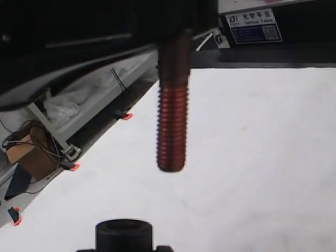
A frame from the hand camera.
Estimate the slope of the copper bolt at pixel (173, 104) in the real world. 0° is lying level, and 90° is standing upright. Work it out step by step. Ends: lower (172, 172); upper (175, 31)
Axis, upper to lower (right, down, forward): [-0.01, 0.98, 0.21]
Up: [-0.47, -0.75, -0.46]
Result: 56°
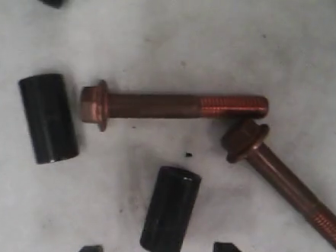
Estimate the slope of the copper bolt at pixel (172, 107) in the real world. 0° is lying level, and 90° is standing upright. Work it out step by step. Ends: left (80, 106); right (268, 107)
Axis, right to left (right, down, forward): [-1.00, -0.01, -0.04]
Up: [0.00, 0.04, -1.00]
Result: 2°
